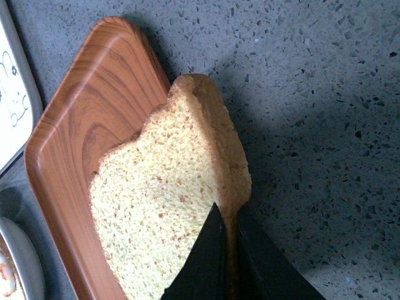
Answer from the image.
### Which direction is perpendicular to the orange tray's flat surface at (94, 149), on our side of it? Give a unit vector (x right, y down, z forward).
[-0.58, 0.18, -0.79]

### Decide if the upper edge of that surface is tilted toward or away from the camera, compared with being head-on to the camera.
toward the camera

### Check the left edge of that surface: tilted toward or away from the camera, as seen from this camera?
away from the camera

